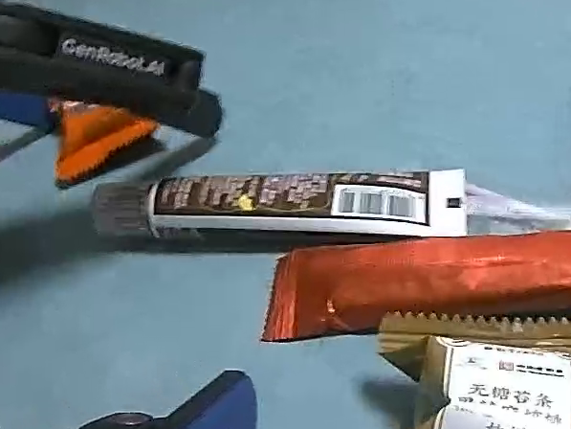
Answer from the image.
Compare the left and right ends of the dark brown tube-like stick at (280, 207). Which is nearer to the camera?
The right end.
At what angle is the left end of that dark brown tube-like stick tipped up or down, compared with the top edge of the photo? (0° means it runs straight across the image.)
Down by 1°.
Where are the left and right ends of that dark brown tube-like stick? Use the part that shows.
(94, 210) and (466, 203)
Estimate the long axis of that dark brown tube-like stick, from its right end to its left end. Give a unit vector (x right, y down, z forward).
(-0.98, 0.02, 0.21)
